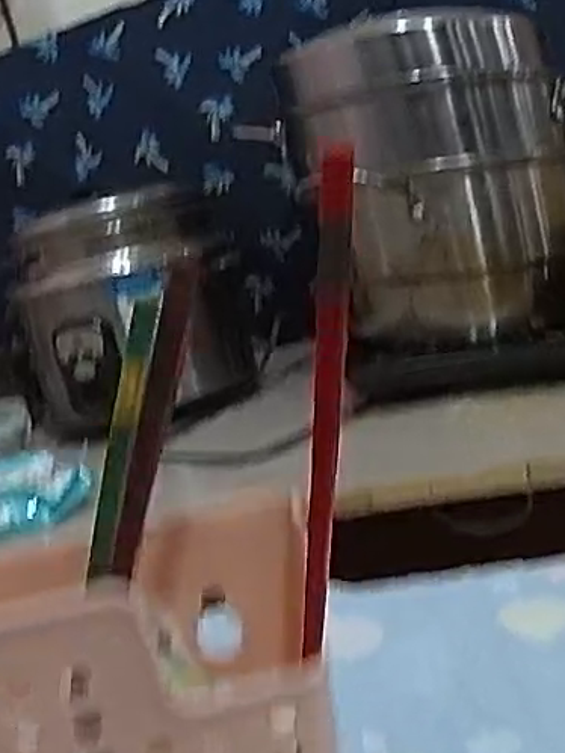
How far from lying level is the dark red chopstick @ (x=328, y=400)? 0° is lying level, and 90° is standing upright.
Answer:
76 deg
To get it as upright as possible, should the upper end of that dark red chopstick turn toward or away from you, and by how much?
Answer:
turn it away from me by 1 deg
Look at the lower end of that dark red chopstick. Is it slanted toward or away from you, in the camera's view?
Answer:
away
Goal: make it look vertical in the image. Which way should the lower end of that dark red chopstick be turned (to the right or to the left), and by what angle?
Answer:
turn it right by 3 deg
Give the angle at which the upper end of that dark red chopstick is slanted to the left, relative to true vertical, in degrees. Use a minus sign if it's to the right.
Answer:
-14
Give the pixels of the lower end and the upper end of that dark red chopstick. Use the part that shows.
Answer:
(x=310, y=660) and (x=341, y=143)
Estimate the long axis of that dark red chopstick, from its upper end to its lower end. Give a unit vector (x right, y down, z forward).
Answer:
[-0.04, 0.98, 0.22]
